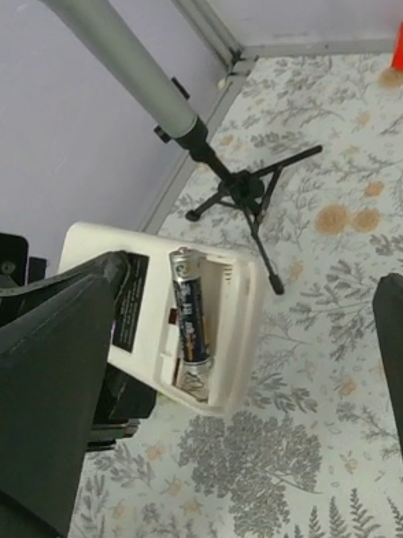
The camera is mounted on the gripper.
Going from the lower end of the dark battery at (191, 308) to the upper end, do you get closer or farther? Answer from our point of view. Closer.
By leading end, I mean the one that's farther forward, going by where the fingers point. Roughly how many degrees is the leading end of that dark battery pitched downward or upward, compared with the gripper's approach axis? 46 deg up.
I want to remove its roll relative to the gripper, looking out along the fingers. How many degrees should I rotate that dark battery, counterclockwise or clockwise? Turn it 6 deg CW.
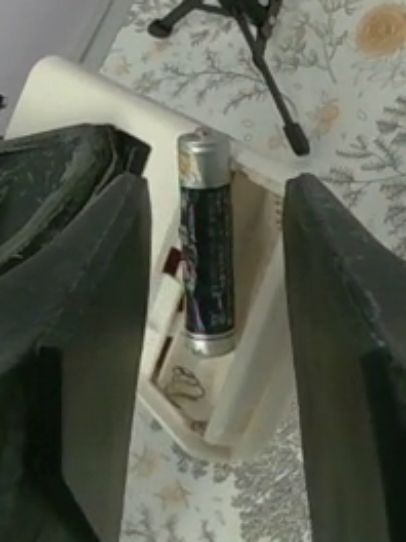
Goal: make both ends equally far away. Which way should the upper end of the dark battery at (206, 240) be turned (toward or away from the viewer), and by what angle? Turn it 5 deg away from the viewer.
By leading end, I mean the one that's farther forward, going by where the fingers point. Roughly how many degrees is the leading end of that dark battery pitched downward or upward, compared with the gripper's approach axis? 35 deg up.
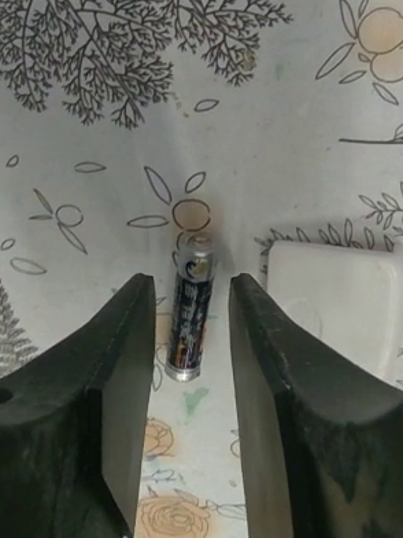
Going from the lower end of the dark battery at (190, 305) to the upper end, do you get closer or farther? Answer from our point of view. Closer.
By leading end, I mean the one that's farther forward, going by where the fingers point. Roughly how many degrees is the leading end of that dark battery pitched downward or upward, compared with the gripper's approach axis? 57 deg up.
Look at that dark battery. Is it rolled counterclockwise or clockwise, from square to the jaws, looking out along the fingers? CW.
